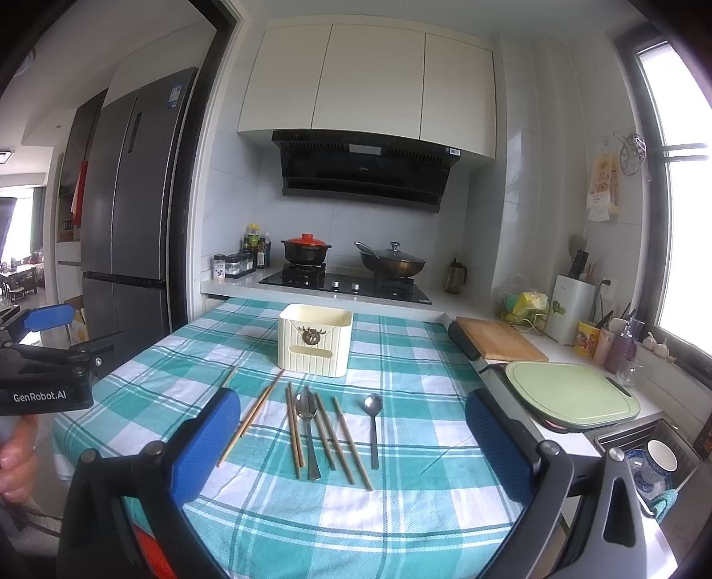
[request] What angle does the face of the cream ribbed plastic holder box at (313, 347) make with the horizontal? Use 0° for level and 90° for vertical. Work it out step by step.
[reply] Normal (right, down, forward): (-0.05, 0.22, -0.97)
Up: (0.12, -0.97, -0.21)
Result: 89°
